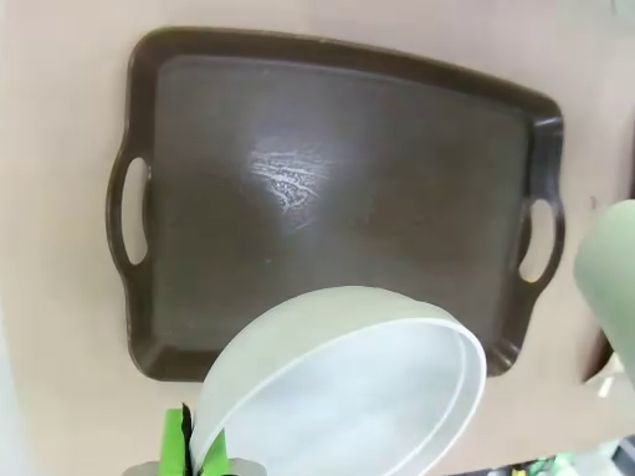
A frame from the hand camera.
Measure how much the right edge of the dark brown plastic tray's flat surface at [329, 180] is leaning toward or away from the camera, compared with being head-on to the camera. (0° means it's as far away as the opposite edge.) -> away by 16 degrees
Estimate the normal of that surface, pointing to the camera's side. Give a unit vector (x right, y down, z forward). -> (0.25, 0.22, -0.94)
